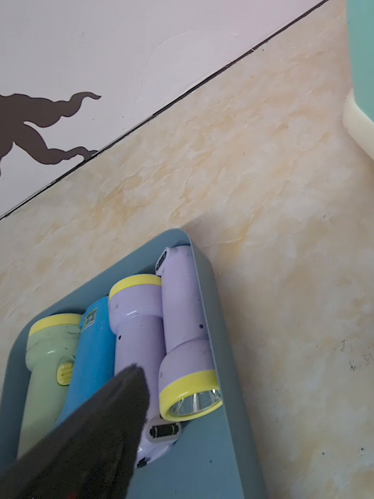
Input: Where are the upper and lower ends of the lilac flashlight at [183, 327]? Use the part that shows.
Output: [177, 246] and [191, 420]
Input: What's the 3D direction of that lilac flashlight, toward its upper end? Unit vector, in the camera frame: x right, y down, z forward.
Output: (-0.10, -0.72, 0.68)
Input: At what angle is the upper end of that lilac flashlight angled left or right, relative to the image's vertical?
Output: 5 degrees left
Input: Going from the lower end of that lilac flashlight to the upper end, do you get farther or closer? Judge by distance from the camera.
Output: farther
